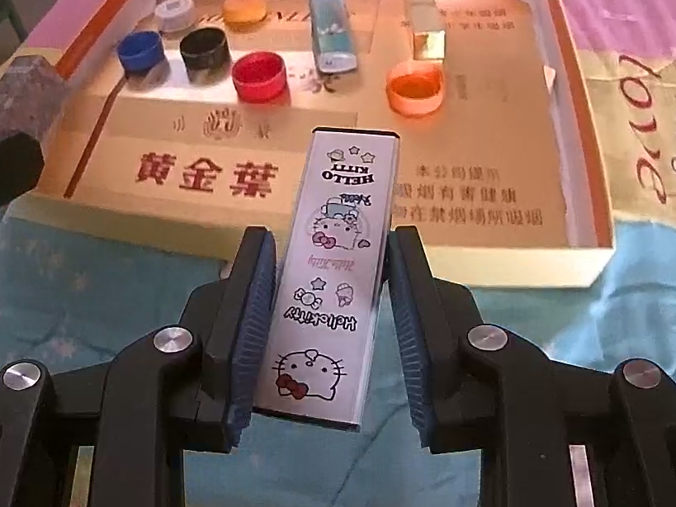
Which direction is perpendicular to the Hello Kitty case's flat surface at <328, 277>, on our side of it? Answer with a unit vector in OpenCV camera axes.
(-0.07, -0.37, -0.93)
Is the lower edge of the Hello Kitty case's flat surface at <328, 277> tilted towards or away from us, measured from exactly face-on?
Towards us
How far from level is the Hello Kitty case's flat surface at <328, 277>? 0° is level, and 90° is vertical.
7 degrees
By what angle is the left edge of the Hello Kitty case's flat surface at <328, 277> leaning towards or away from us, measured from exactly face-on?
Away from us by 5 degrees
